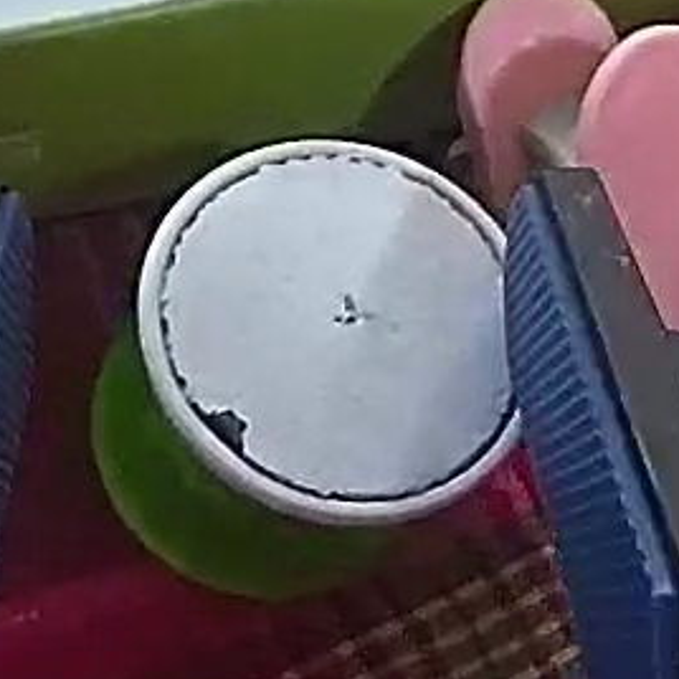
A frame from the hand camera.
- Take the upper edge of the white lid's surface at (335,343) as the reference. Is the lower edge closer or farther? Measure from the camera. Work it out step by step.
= Normal (right, down, forward): [0.15, -0.34, -0.93]
Result: Closer
